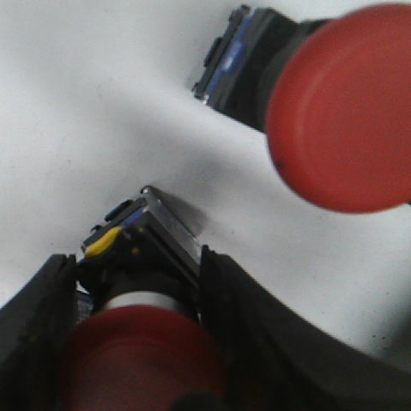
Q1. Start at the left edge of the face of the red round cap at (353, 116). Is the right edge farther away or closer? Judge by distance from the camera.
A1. Farther away

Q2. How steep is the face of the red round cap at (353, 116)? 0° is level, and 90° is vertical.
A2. 3 degrees

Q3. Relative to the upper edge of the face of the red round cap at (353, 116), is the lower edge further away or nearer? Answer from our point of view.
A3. Further away

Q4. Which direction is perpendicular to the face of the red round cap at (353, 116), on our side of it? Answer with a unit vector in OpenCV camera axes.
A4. (0.15, 0.39, -0.91)

